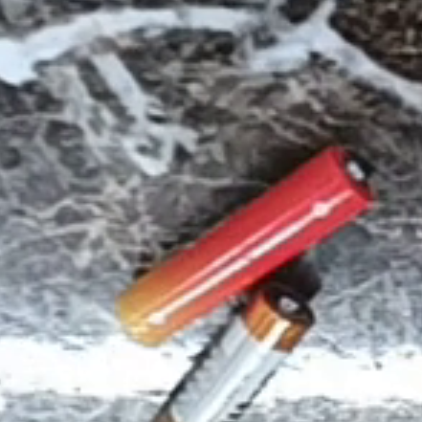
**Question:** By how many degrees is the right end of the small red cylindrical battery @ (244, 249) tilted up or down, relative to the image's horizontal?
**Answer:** 33° up

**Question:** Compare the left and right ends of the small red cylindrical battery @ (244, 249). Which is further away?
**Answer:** the left end

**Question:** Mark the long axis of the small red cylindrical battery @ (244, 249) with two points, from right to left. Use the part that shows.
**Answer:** (364, 169) and (123, 326)

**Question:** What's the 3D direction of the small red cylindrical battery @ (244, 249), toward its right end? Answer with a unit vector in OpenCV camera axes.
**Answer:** (0.77, -0.52, -0.37)

